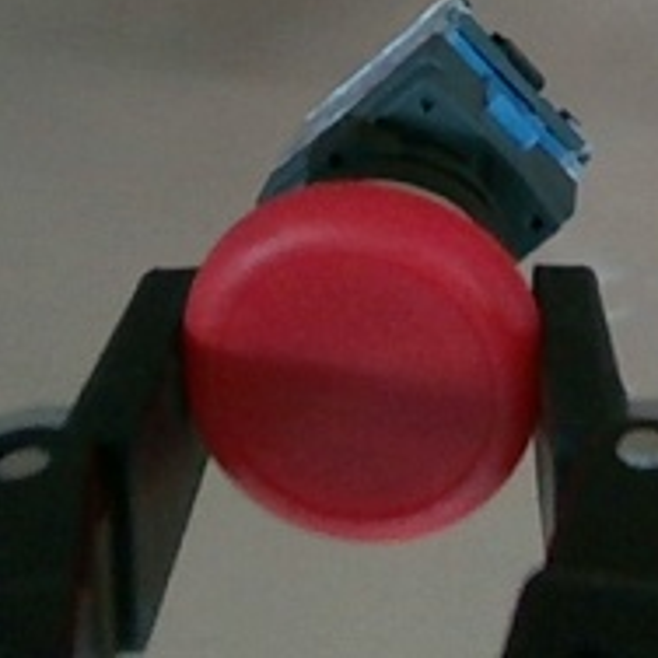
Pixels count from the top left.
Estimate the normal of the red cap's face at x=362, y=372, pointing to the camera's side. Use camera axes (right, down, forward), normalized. (-0.19, 0.44, -0.88)
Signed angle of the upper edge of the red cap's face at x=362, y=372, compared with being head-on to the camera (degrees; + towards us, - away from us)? 28
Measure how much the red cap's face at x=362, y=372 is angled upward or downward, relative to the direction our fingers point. 1° down.
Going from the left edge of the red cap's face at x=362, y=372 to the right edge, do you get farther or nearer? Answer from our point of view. Nearer.
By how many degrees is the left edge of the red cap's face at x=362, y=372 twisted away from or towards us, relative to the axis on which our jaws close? 6° away.
